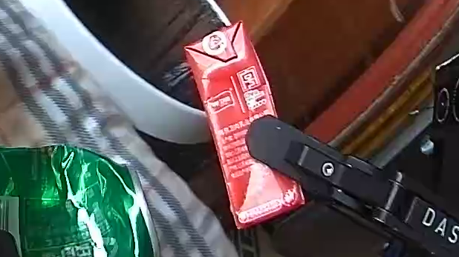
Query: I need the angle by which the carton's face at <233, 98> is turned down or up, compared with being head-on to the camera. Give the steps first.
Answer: Normal (right, down, forward): x=0.06, y=-0.07, z=-1.00
Result: 7 degrees up
